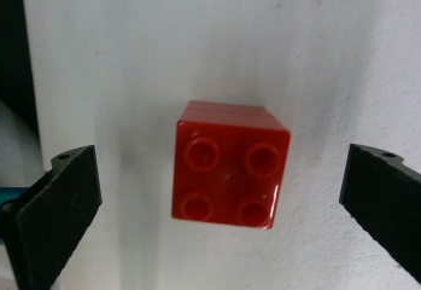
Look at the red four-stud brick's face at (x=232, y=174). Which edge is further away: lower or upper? lower
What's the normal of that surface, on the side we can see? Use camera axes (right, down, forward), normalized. x=0.01, y=0.28, z=-0.96
